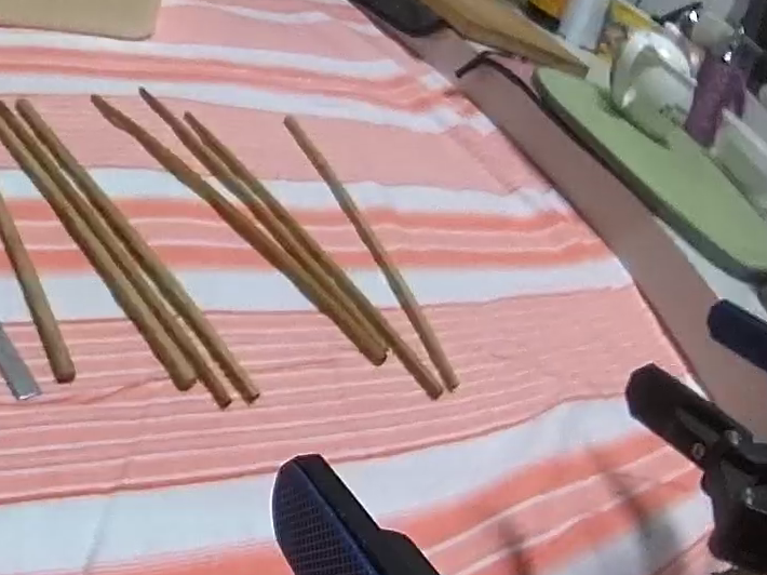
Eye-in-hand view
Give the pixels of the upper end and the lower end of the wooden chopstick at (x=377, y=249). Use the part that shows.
(x=287, y=117) and (x=455, y=388)
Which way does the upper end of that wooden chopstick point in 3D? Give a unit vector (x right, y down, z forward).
x=-0.43, y=-0.69, z=0.58
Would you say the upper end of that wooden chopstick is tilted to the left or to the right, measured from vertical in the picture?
Left
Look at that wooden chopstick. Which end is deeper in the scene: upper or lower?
Upper
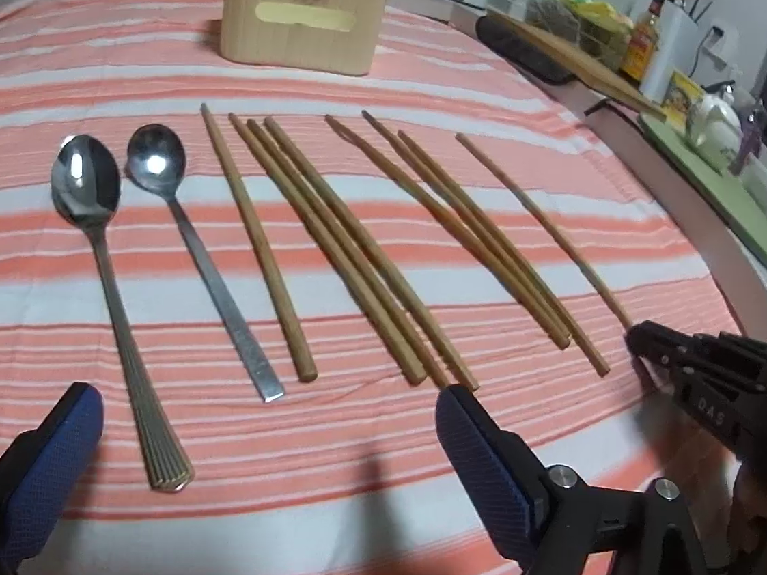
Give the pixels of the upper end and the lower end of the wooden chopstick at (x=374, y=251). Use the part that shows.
(x=264, y=119) and (x=474, y=390)
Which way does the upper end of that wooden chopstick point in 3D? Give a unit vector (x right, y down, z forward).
x=-0.54, y=-0.73, z=0.43
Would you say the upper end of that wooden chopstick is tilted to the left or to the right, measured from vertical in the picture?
Left
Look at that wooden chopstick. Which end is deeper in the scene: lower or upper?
Upper
